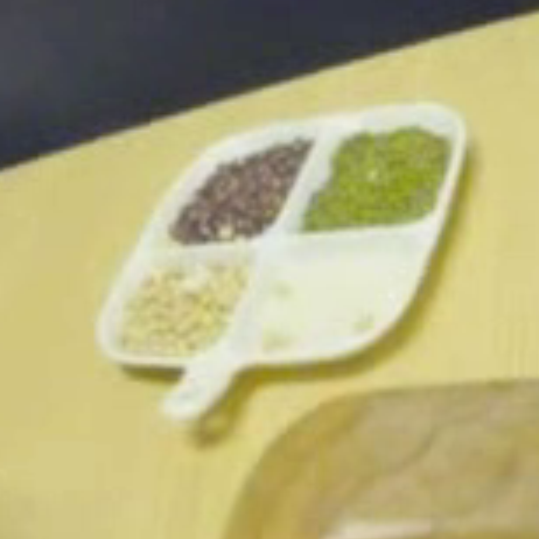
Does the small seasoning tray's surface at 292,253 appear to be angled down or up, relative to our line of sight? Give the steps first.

Normal (right, down, forward): (-0.46, -0.67, -0.58)
Result: up

